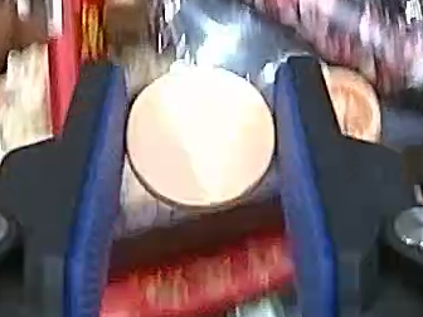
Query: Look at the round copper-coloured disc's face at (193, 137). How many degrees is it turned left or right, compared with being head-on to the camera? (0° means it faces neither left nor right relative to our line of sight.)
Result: left by 4°
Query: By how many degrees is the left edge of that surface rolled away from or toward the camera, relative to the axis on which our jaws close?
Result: away from the camera by 4°
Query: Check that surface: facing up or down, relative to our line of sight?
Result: up
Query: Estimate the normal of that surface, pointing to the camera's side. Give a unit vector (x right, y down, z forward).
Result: [-0.05, -0.32, -0.95]
